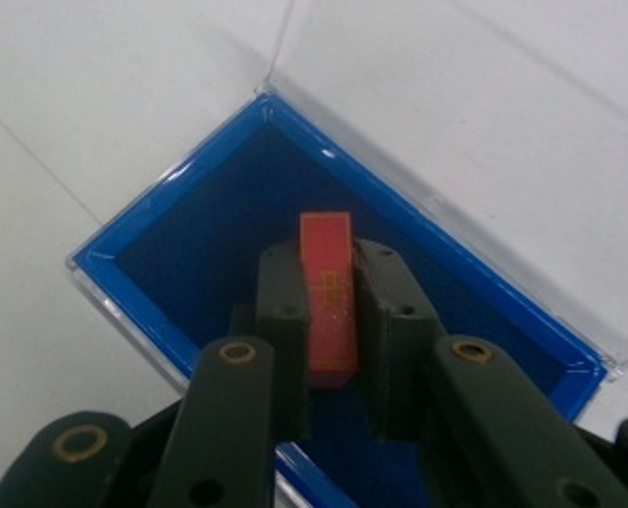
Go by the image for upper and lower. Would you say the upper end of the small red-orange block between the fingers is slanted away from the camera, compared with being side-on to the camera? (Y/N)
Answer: Y
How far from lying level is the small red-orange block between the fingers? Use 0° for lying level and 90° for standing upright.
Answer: 4 deg.
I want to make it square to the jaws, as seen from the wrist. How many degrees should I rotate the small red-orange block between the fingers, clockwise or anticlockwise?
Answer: Turn it 3 deg clockwise.
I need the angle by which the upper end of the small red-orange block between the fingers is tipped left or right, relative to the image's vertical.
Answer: 4 deg left.
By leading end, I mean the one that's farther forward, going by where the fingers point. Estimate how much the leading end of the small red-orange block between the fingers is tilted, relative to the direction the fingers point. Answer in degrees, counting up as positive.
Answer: 49
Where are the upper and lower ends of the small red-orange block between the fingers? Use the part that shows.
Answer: (323, 211) and (337, 386)
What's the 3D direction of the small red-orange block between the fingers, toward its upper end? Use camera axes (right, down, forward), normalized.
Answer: x=-0.06, y=-0.92, z=0.38
